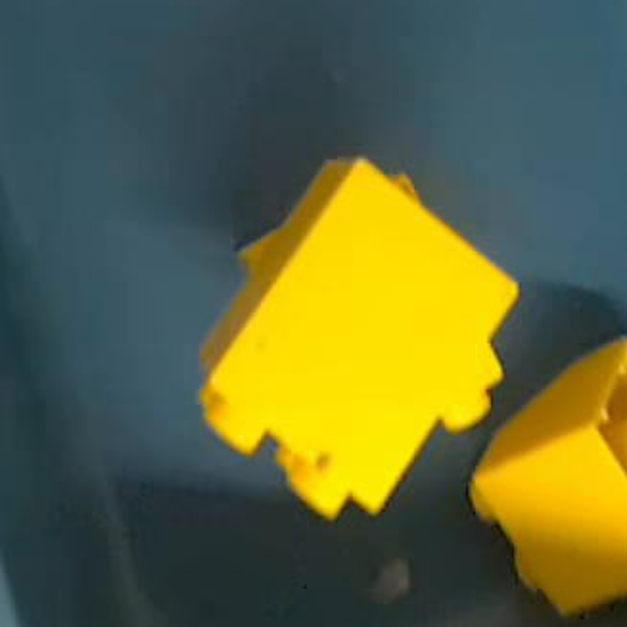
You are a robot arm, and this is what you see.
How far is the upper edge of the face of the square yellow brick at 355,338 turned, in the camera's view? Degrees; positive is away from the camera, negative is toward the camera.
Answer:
-7
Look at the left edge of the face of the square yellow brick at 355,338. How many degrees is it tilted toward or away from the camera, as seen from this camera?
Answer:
Toward the camera by 11°
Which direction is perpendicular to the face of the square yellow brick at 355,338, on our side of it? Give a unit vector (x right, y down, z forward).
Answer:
(0.16, 0.11, -0.98)
